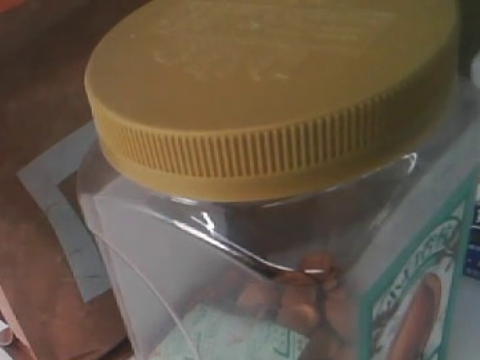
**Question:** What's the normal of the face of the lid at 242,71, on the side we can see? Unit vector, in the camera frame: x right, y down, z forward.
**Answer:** (-0.10, -0.80, -0.58)

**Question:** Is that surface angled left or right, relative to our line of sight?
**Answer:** Left

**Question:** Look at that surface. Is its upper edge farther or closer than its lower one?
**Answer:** Farther

